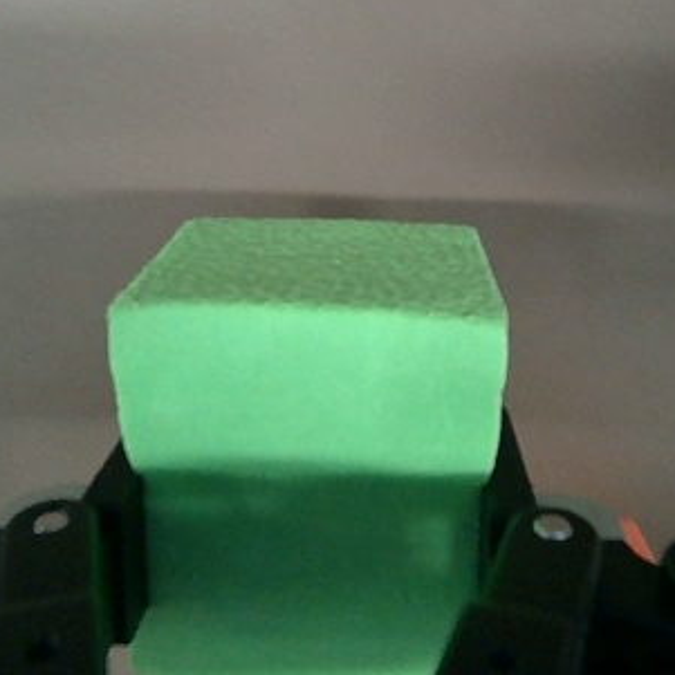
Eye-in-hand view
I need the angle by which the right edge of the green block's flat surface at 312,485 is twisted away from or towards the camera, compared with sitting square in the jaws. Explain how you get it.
Normal (right, down, forward): (-0.08, 0.41, -0.91)
Line between the fingertips: (1.00, -0.01, -0.05)
Result: Towards by 2 deg
